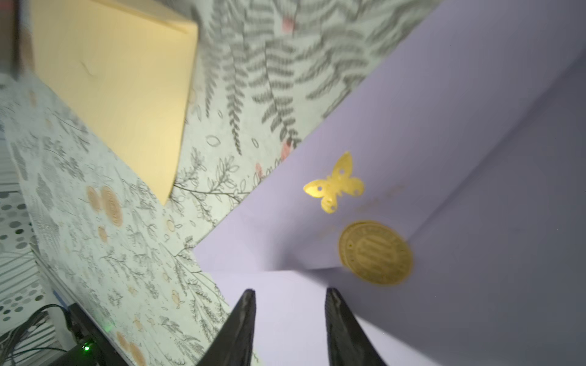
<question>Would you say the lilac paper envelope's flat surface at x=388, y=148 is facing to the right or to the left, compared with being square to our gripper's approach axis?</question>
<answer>To the left.</answer>
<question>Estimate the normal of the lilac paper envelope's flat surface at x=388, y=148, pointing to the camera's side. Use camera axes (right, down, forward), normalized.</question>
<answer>[-0.47, 0.23, -0.85]</answer>
